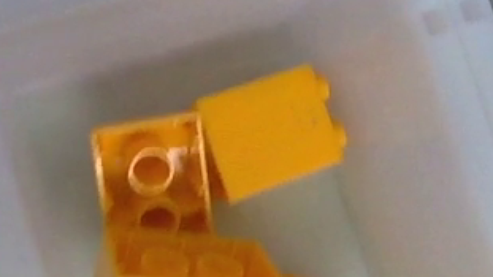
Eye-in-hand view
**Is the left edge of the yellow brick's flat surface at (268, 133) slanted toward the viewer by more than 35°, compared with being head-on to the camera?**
no

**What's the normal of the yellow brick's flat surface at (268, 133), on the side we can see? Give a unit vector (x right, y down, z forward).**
(0.28, -0.10, -0.95)

